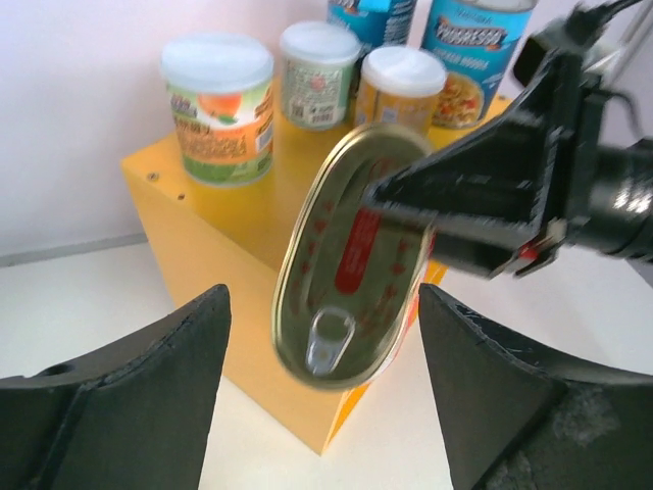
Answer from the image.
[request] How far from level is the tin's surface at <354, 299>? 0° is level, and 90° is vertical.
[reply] 25 degrees
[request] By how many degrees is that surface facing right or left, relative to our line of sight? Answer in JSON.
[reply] {"direction": "left", "degrees": 9}
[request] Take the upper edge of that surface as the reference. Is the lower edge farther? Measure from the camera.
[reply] Nope
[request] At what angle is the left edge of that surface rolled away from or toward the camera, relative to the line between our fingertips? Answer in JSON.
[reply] {"direction": "away", "degrees": 12}
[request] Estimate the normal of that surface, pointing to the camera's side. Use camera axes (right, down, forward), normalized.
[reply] (-0.22, -0.37, -0.90)
